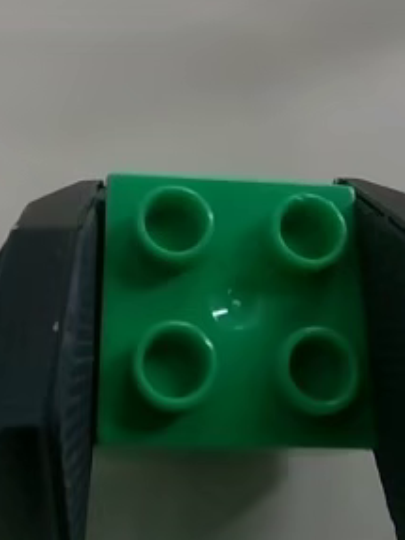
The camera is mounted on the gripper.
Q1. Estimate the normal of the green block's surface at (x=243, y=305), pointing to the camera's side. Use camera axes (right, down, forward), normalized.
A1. x=0.11, y=-0.19, z=-0.98

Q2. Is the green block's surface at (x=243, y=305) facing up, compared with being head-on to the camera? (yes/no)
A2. yes

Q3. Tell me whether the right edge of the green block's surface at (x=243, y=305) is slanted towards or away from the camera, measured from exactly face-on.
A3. away from the camera

